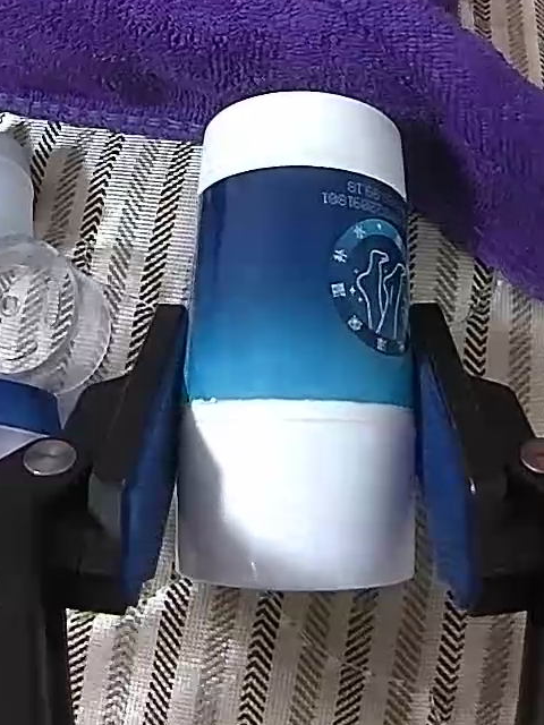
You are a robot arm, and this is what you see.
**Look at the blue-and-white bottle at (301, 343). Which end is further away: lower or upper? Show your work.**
Ends: upper (299, 92); lower (304, 592)
Axis, lower to upper (right, down, forward): (0.00, -0.99, 0.12)
Result: Upper.

